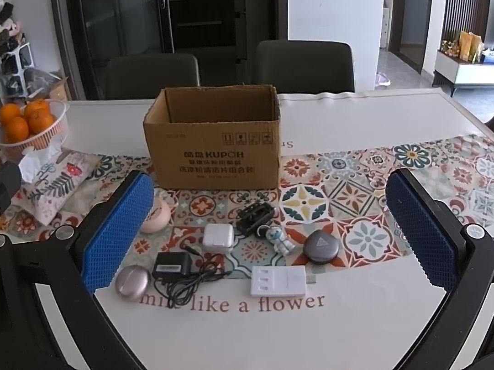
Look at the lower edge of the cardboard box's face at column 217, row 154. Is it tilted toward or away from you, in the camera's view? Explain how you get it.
Normal (right, down, forward): (-0.02, 0.70, -0.71)
Result: Away from me

